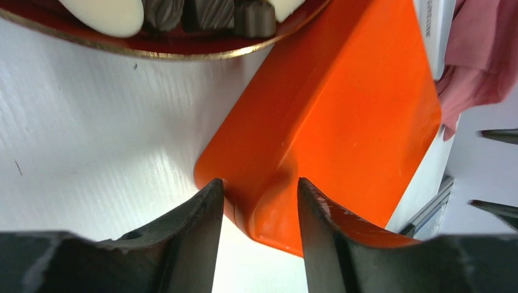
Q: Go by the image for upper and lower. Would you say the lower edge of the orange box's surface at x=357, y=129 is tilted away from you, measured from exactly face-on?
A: Yes
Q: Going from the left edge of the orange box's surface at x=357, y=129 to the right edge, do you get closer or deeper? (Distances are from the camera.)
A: Deeper
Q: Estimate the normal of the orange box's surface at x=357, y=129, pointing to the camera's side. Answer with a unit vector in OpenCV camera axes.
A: [0.59, 0.31, -0.74]
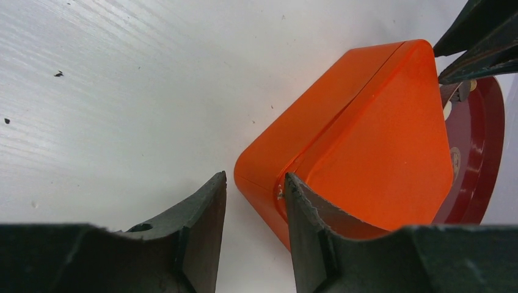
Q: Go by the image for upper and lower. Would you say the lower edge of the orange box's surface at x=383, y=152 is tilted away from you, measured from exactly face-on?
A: Yes
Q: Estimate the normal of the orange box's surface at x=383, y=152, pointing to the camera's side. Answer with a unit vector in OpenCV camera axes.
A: [0.55, 0.17, -0.82]
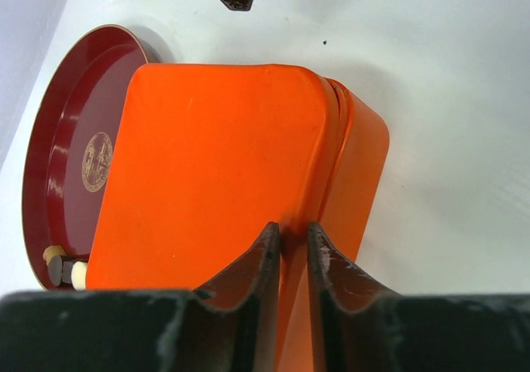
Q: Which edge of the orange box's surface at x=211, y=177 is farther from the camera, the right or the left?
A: Left
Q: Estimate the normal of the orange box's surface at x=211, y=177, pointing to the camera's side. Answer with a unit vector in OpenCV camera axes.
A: [-0.63, -0.09, -0.77]
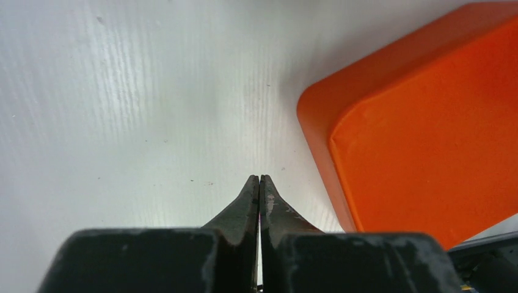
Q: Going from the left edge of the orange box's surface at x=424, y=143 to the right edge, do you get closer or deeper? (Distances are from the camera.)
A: Deeper
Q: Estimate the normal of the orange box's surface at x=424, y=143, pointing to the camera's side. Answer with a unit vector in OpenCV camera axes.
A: [0.22, 0.40, -0.89]
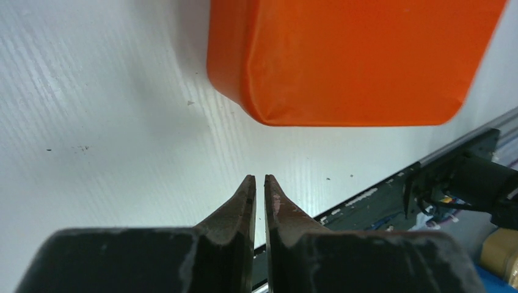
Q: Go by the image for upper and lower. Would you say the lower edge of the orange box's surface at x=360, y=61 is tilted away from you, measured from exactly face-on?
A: Yes
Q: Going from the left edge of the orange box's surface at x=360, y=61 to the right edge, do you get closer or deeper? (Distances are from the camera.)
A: Deeper
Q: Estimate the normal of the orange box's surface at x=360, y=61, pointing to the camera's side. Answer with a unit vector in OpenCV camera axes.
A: [0.42, 0.35, -0.84]
